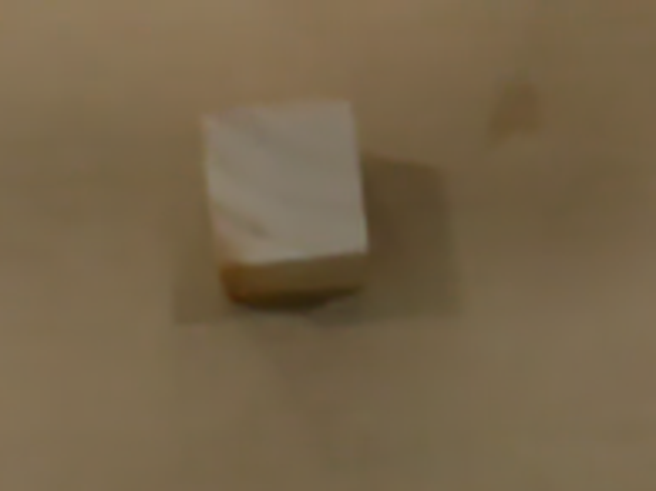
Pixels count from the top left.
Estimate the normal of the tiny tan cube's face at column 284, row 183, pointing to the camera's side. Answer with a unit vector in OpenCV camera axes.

(-0.01, -0.29, -0.96)

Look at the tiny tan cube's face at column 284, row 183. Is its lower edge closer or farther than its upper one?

Closer.

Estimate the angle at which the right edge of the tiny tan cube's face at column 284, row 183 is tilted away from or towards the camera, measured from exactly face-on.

2 degrees towards.

